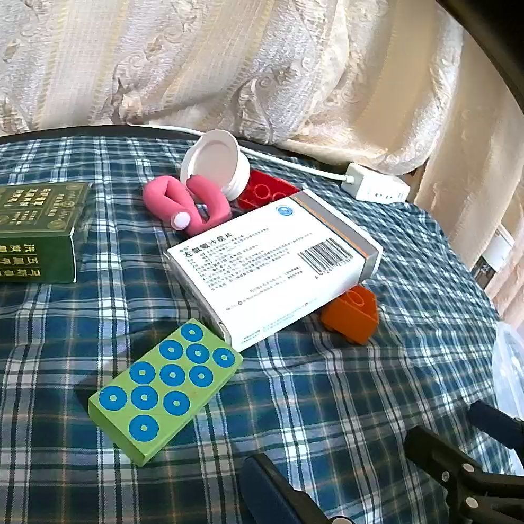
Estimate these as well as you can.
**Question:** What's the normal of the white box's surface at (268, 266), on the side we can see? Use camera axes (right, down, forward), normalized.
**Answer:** x=0.02, y=-0.71, z=-0.70

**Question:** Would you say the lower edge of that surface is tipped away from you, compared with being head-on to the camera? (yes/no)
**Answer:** no

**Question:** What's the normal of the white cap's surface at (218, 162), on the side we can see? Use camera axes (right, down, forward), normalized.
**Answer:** x=-0.63, y=-0.23, z=-0.74

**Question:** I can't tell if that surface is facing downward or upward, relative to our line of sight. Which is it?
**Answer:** up

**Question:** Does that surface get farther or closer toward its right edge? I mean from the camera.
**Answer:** closer

